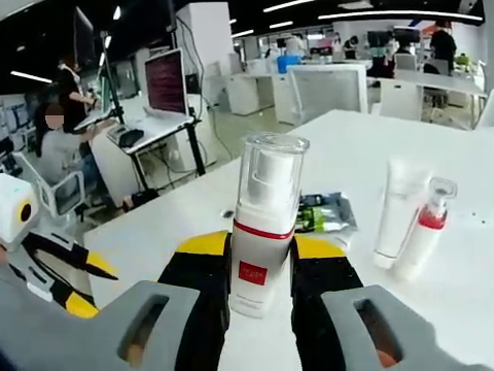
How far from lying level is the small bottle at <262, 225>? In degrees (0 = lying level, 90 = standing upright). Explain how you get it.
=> Ends: lower <247, 316>; upper <275, 133>
Axis, upper to lower (right, down, forward): x=-0.10, y=0.90, z=0.42
Up: x=-0.15, y=-0.83, z=-0.54
Result: 73 deg
